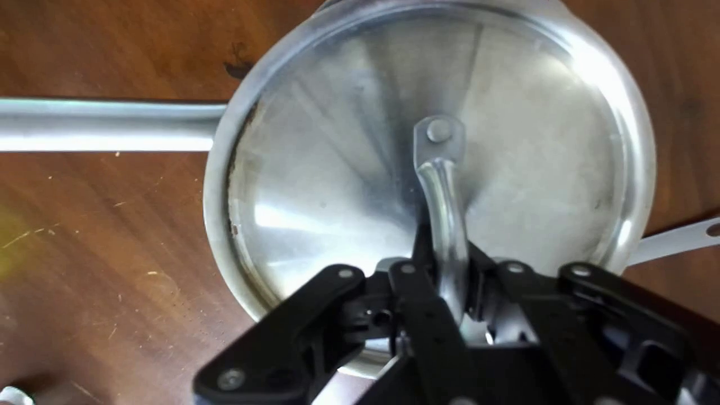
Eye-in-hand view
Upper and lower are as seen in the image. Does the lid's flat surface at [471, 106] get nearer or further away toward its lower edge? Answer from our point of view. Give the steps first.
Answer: Normal (right, down, forward): [-0.03, 0.41, -0.91]
Result: further away
